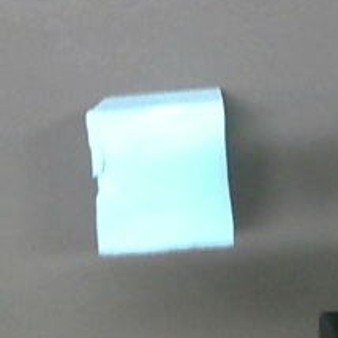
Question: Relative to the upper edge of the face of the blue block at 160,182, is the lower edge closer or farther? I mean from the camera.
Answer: farther

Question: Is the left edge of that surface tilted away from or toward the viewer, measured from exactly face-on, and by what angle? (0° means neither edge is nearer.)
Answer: 4 degrees away from the viewer

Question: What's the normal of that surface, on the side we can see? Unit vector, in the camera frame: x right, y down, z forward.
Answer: (-0.06, 0.12, -0.99)

